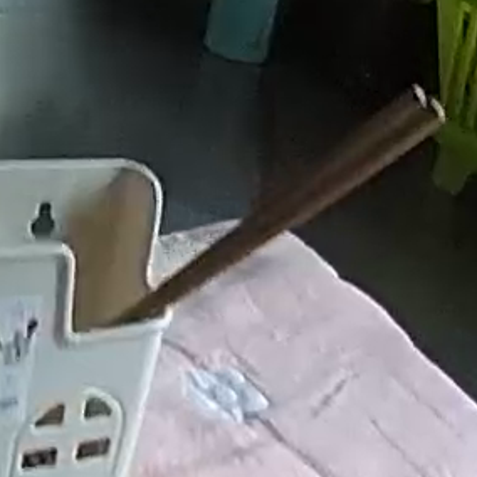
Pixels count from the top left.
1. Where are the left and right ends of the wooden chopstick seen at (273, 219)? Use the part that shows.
(107, 334) and (436, 101)
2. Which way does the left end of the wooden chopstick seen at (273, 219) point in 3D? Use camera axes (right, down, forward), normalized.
(-0.76, 0.53, 0.38)
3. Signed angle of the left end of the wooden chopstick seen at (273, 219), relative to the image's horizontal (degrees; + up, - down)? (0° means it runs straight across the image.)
-35
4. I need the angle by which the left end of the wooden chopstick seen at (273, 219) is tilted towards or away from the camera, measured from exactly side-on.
21 deg away
